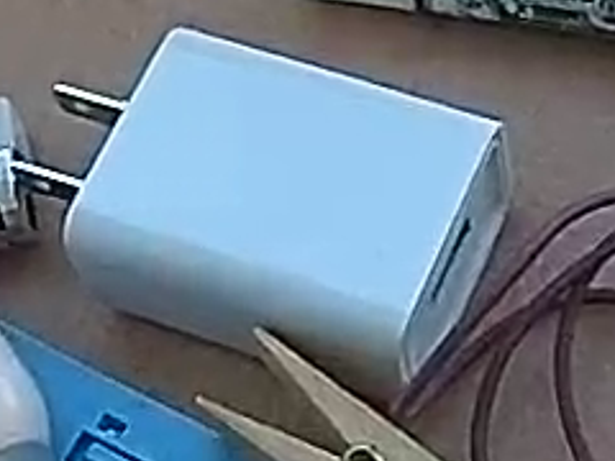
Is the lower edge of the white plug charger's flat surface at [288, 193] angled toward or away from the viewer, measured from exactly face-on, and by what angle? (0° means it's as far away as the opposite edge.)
Toward by 29 degrees

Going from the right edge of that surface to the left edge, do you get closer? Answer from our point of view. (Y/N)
N

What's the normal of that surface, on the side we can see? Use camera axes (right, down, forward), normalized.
(-0.16, -0.46, -0.87)

